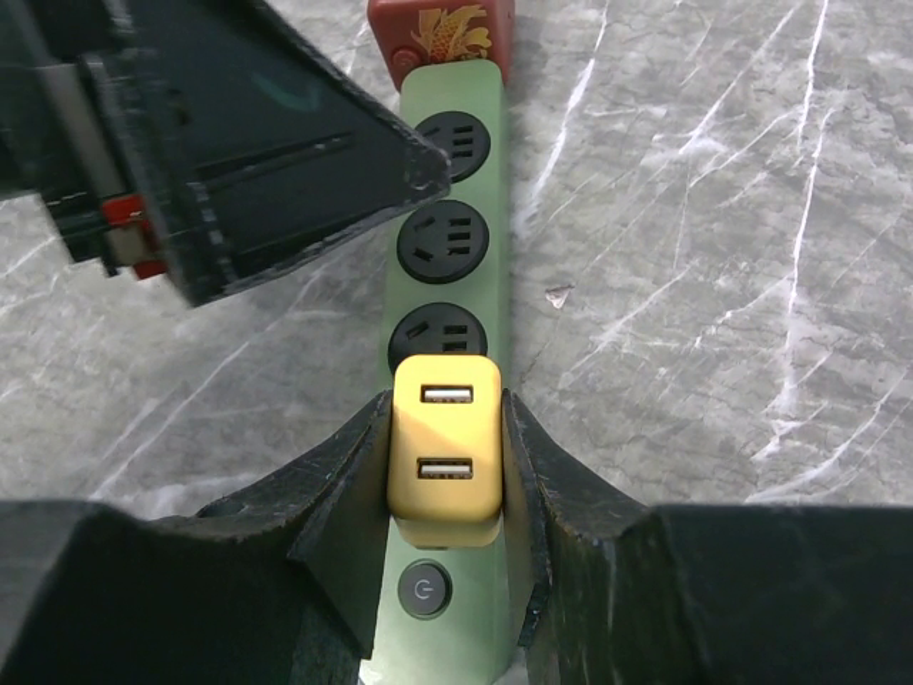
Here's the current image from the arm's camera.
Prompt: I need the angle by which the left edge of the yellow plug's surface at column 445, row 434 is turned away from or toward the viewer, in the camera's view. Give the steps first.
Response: Normal (right, down, forward): [-0.06, -0.42, -0.90]
Result: away by 5°

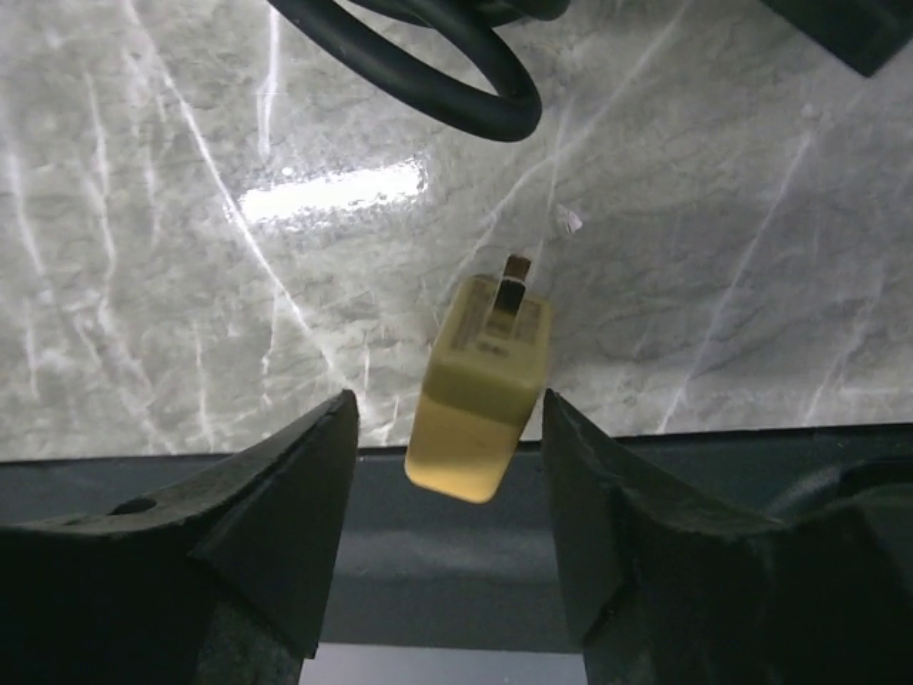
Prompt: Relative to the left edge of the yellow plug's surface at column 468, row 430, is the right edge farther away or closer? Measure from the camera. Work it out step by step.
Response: Normal (right, down, forward): [-0.21, 0.52, -0.83]
Result: closer

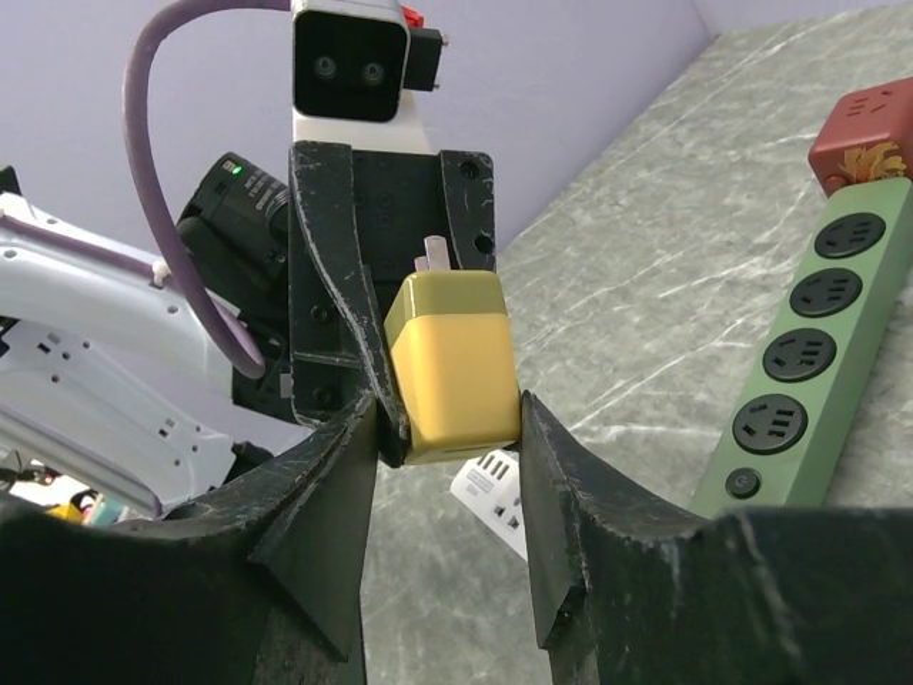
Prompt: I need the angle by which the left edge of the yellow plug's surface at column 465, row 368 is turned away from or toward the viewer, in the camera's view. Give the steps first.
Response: Normal (right, down, forward): [0.21, -0.17, -0.96]
Result: toward by 13°

